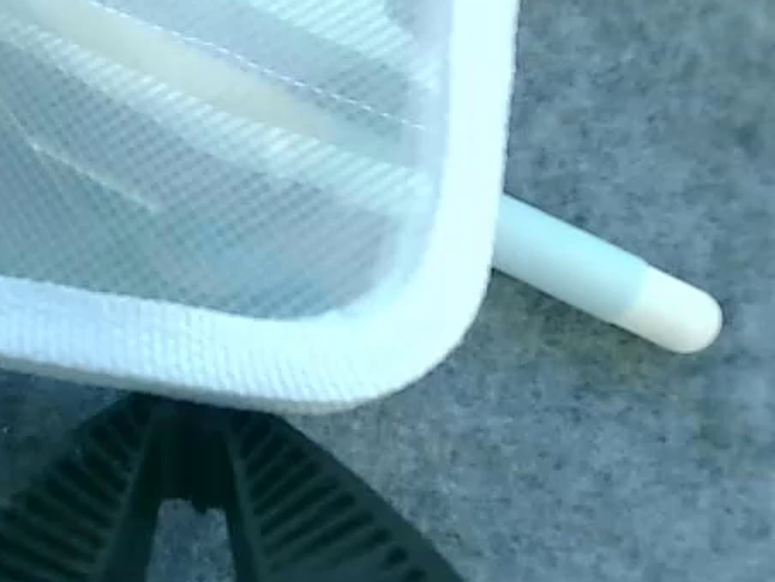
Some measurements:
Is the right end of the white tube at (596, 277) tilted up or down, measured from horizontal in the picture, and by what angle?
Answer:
down by 27 degrees
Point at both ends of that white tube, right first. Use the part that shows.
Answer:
(716, 337) and (488, 223)
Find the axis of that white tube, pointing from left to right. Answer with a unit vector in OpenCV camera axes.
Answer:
x=0.88, y=0.47, z=0.03
